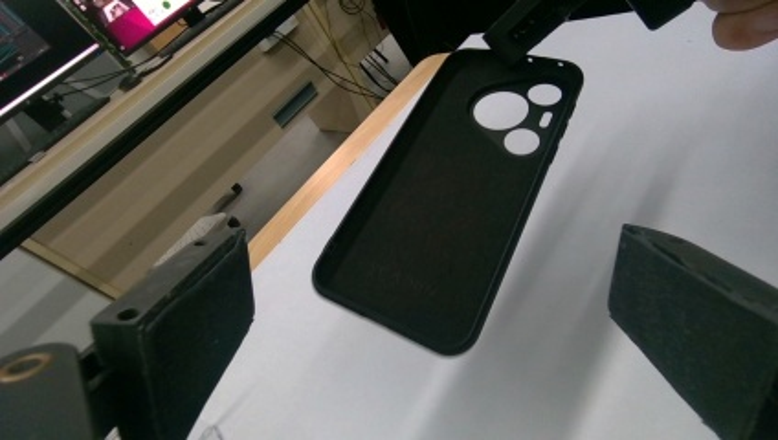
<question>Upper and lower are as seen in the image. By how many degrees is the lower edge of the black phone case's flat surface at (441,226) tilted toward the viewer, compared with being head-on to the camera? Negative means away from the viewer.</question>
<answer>32</answer>
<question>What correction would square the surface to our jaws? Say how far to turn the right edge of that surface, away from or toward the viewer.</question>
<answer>Turn it away from the viewer by 13°</answer>
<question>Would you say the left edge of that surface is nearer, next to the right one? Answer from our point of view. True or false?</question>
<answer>False</answer>
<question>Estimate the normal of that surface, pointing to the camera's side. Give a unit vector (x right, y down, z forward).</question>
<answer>(-0.23, -0.53, -0.81)</answer>
